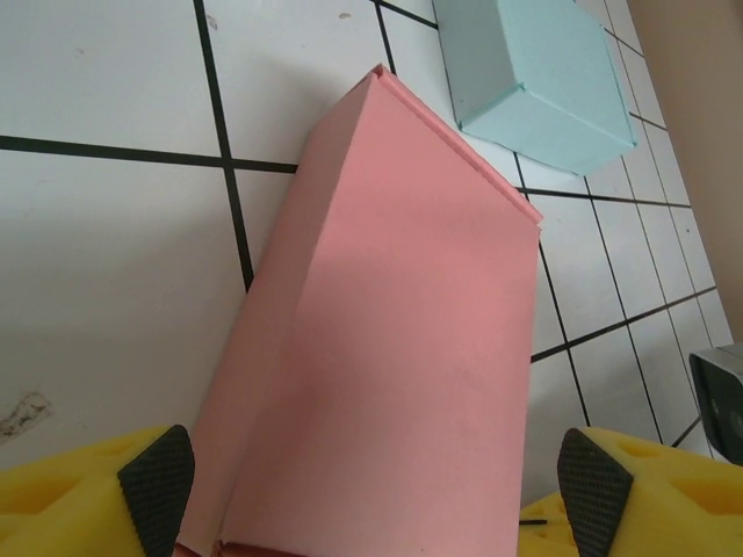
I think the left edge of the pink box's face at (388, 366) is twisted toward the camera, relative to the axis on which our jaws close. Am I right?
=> Yes.
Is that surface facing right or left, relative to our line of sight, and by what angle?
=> Right by 41°.
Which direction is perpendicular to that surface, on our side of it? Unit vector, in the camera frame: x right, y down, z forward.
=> [0.63, -0.24, -0.74]
